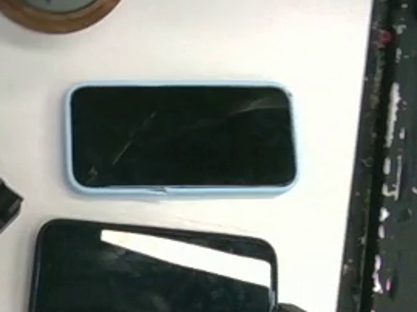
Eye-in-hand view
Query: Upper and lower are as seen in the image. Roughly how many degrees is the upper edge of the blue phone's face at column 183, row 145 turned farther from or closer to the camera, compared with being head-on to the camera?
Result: farther by 19 degrees
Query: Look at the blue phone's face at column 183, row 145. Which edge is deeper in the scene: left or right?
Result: right
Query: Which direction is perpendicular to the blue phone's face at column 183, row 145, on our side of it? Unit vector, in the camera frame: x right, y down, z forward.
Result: (0.22, -0.31, -0.93)
